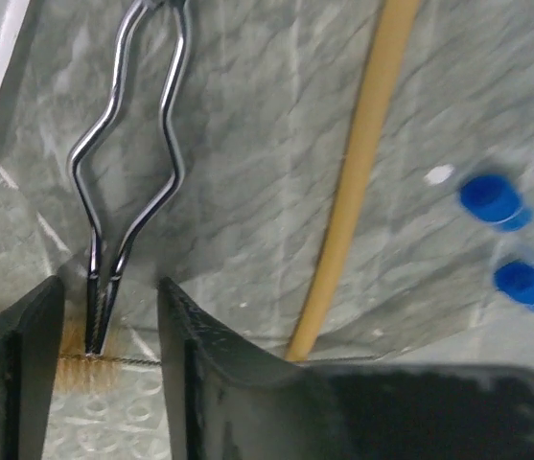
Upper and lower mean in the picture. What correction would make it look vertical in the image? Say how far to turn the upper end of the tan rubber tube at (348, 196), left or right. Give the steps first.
Ends: upper (401, 0); lower (301, 364)
Result: Turn it 15 deg left

